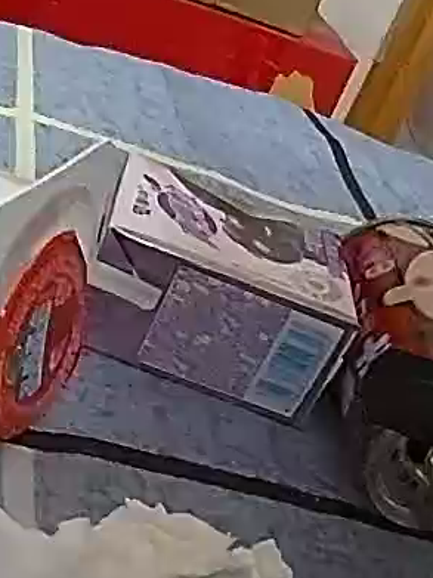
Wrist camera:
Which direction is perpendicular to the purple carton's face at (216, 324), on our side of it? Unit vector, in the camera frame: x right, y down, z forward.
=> (-0.02, 0.47, -0.88)
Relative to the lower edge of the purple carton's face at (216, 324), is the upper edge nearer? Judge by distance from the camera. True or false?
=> true
